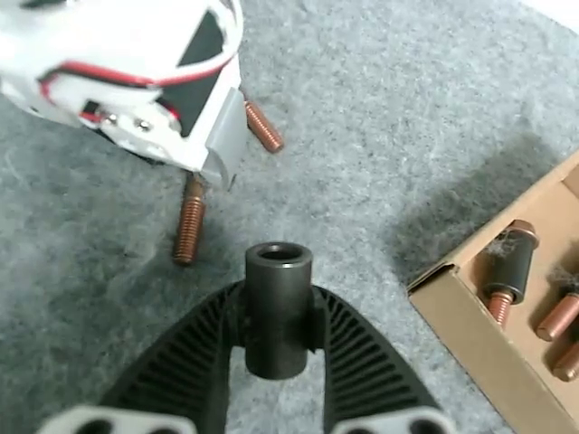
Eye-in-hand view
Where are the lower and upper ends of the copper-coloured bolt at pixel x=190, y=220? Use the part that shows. x=183, y=265 and x=197, y=175
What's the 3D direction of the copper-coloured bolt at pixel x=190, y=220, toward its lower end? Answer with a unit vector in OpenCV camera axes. x=-0.04, y=0.90, z=-0.43
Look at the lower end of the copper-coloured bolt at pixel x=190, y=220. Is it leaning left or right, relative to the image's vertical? left
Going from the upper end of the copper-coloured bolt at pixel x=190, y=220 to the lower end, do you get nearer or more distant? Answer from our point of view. nearer
